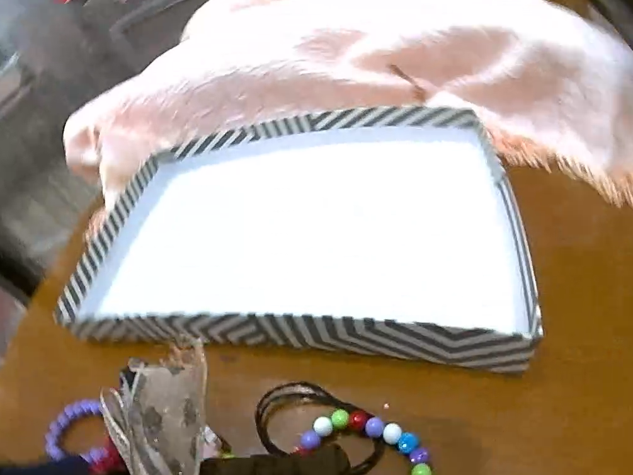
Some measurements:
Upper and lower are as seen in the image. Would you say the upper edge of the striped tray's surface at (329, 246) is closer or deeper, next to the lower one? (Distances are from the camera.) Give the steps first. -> Normal (right, down, forward): x=-0.26, y=-0.71, z=-0.66
Result: deeper
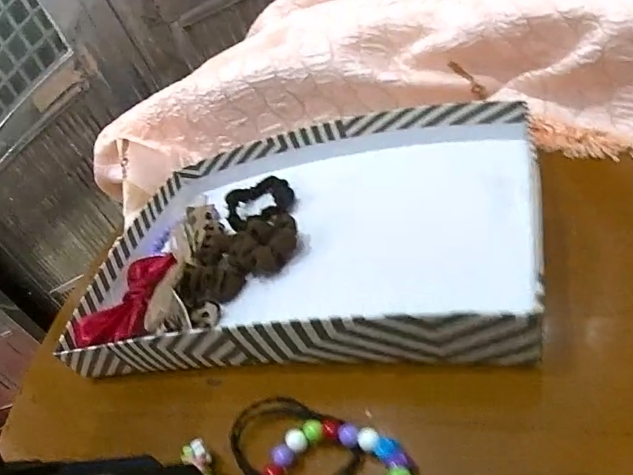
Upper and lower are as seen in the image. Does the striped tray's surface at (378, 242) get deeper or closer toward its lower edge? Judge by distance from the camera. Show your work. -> Normal (right, down, forward): x=-0.37, y=-0.75, z=-0.55
Result: closer
